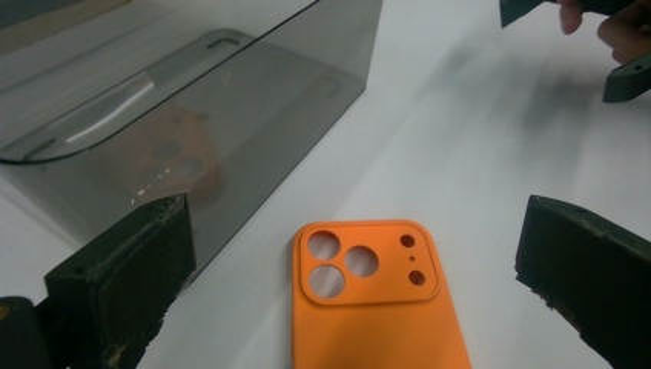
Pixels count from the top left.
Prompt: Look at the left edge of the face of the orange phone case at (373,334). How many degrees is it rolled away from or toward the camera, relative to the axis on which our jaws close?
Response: toward the camera by 4°

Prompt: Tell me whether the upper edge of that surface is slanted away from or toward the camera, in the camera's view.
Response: away from the camera

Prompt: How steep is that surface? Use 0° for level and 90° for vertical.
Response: 2°

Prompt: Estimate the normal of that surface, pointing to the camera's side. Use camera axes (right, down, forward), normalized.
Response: [0.07, -0.59, -0.81]

